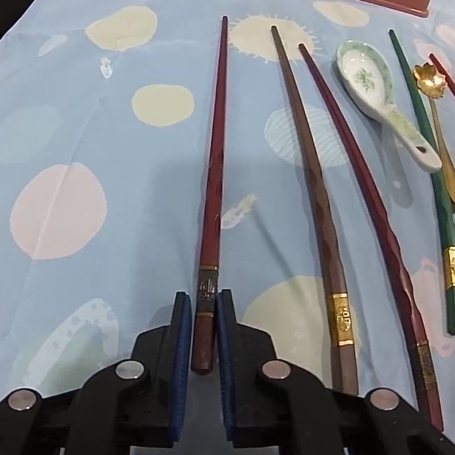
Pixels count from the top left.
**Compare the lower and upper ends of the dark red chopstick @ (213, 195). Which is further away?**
Upper.

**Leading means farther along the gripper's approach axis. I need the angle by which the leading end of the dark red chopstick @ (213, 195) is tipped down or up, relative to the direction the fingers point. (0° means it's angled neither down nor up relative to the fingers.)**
42° up.

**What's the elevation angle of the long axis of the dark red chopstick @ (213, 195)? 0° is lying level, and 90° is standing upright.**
1°.

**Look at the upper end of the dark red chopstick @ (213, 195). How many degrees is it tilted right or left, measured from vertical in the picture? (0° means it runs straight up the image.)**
4° right.

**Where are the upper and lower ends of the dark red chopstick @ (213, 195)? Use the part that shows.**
(224, 16) and (200, 374)

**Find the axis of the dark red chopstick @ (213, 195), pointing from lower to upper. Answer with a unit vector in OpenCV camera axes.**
[0.04, -0.87, 0.50]

